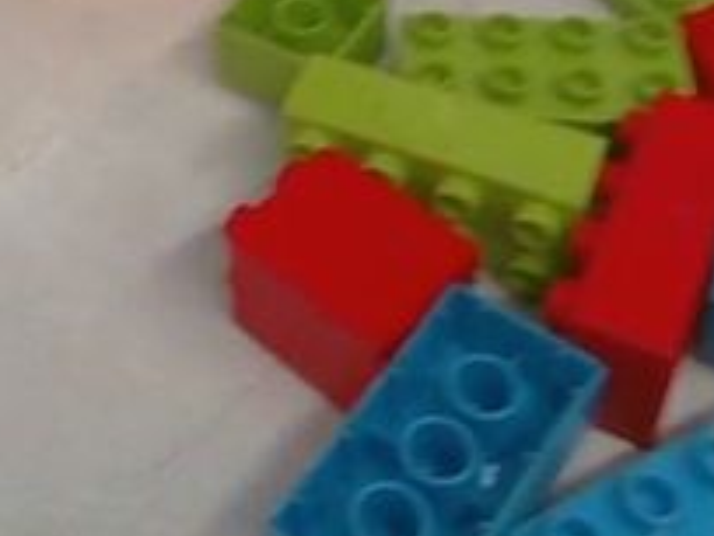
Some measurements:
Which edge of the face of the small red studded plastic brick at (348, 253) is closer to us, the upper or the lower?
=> lower
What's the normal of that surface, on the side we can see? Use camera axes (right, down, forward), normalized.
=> x=0.01, y=-0.56, z=-0.83
